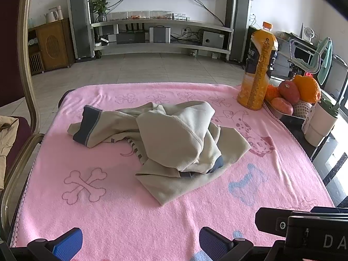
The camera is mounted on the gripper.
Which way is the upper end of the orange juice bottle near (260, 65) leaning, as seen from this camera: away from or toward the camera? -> Toward the camera.
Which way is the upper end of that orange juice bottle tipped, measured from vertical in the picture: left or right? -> Right.
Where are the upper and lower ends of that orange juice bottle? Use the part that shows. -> (268, 23) and (248, 108)
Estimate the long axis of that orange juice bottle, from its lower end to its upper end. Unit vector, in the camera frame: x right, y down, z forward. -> [0.09, -0.82, -0.57]
